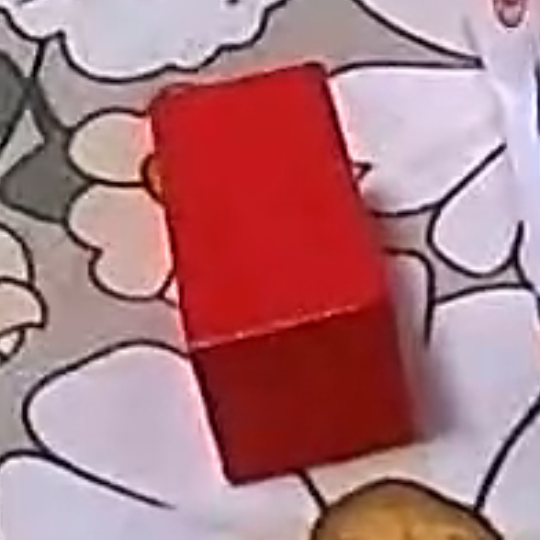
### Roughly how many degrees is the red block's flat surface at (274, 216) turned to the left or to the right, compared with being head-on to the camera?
10 degrees left

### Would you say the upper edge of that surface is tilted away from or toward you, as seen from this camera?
away

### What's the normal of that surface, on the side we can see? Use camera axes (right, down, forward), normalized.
(-0.12, -0.69, -0.71)

